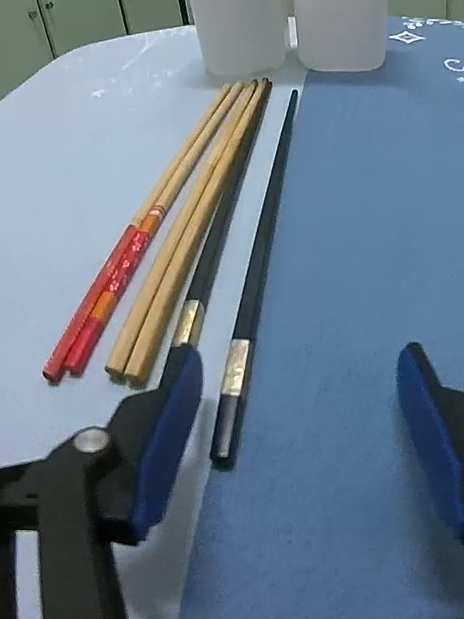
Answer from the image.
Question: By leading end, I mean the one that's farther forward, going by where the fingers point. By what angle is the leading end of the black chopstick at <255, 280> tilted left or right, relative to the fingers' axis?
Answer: 5° right

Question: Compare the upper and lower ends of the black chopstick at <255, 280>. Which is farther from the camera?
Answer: the upper end

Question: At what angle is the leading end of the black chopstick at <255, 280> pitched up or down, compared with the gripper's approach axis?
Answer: 26° up

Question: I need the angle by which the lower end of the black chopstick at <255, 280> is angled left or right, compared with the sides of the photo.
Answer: 11° left

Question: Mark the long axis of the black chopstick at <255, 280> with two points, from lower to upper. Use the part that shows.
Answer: <220, 469> and <295, 91>

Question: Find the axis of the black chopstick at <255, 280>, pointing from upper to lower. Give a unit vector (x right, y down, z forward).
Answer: [-0.18, 0.76, -0.63]

